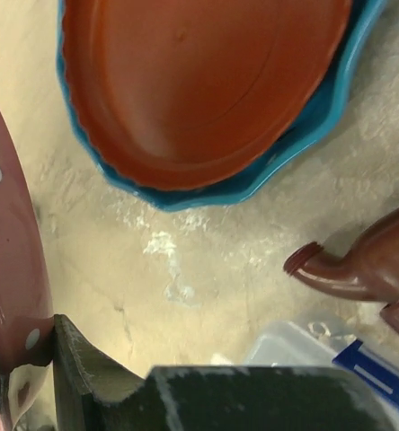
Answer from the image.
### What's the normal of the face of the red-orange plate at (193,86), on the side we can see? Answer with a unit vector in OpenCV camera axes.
(-0.60, 0.21, -0.77)

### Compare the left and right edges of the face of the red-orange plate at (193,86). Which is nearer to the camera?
right

